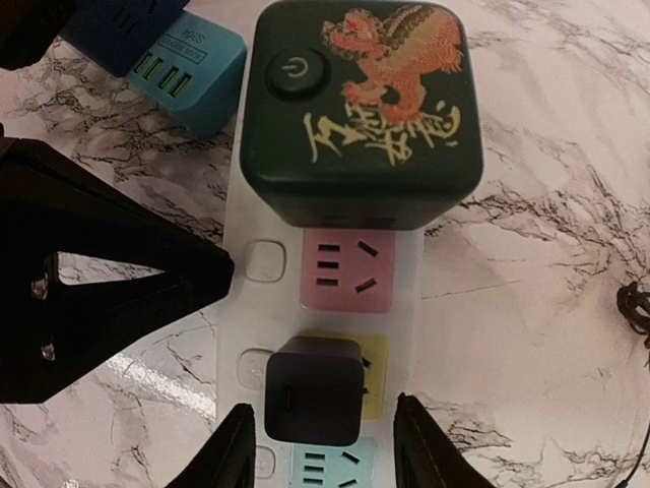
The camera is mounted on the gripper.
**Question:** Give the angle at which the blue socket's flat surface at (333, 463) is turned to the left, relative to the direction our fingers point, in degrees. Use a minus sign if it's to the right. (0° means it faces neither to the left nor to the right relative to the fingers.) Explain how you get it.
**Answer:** Normal (right, down, forward): (-0.05, -0.10, -0.99)
Fingers: (-0.03, -0.44, 0.90)
Result: 5

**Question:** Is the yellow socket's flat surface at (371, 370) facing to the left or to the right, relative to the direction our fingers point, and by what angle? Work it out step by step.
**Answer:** Normal (right, down, forward): (-0.05, -0.10, -0.99)
Fingers: (-0.03, -0.44, 0.90)
Result: left by 5°

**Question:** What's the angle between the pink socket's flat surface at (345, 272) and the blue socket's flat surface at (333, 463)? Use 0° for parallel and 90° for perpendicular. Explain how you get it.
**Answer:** Normal (right, down, forward): (-0.05, -0.09, -0.99)
Other normal: (-0.05, -0.10, -0.99)
Result: 0°

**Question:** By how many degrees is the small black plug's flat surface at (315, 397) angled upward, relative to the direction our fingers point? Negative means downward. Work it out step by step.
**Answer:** Normal (right, down, forward): (-0.08, -0.13, -0.99)
Fingers: (-0.03, -0.44, 0.90)
Result: 34

